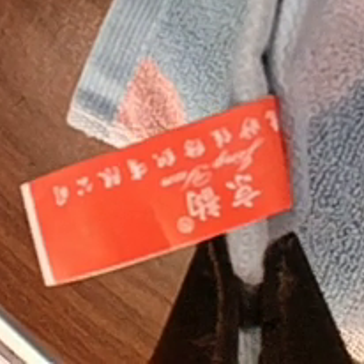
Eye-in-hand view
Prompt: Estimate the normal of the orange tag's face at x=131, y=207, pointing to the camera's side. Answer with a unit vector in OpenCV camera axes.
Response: [-0.13, 0.11, -0.99]

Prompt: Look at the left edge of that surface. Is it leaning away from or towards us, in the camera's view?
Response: Away from us.

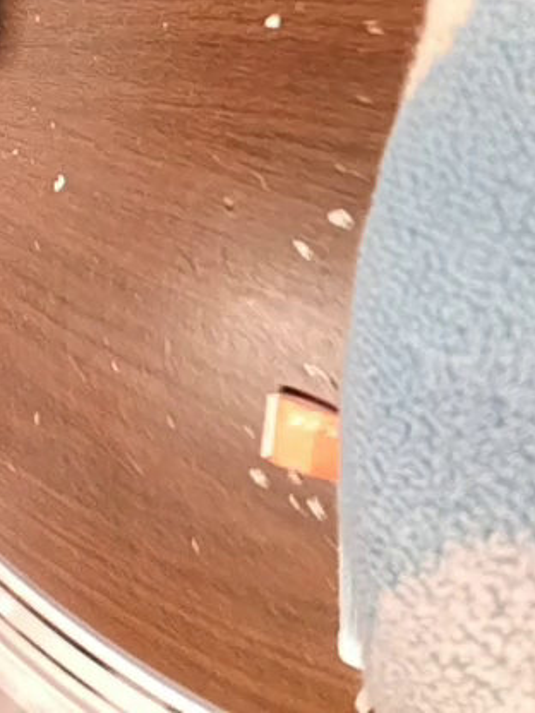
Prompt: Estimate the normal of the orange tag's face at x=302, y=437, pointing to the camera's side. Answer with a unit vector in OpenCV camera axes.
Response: [-0.57, 0.26, -0.78]

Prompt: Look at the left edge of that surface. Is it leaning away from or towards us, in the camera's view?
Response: Away from us.

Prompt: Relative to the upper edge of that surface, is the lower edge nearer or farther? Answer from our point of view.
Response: Farther.

